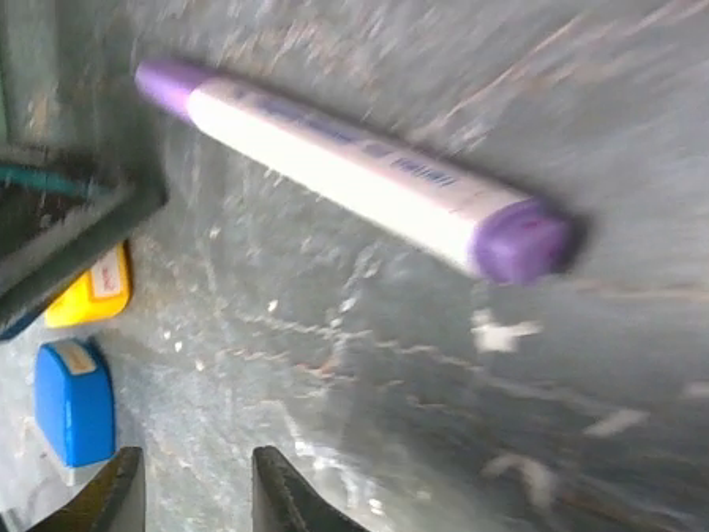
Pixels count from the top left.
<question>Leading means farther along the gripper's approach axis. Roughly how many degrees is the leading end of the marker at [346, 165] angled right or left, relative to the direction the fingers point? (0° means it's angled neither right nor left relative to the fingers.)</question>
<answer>28° left</answer>
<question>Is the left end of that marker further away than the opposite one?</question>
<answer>Yes</answer>
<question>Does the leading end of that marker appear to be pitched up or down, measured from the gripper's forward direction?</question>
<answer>Down</answer>
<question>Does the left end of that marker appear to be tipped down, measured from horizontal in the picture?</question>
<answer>No</answer>
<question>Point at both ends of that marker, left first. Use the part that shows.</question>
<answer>[138, 66] and [560, 268]</answer>
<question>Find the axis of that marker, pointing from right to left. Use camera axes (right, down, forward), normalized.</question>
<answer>x=-0.61, y=-0.40, z=0.68</answer>
